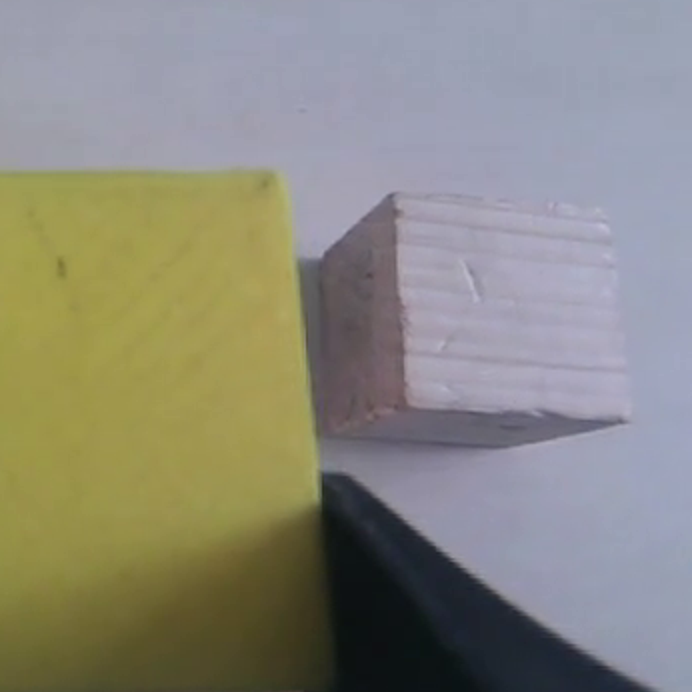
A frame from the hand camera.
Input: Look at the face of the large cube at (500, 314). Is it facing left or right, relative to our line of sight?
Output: right
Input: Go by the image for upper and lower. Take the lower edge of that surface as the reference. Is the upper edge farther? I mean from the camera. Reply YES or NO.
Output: YES
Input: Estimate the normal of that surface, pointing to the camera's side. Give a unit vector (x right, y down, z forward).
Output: x=0.35, y=-0.20, z=-0.91
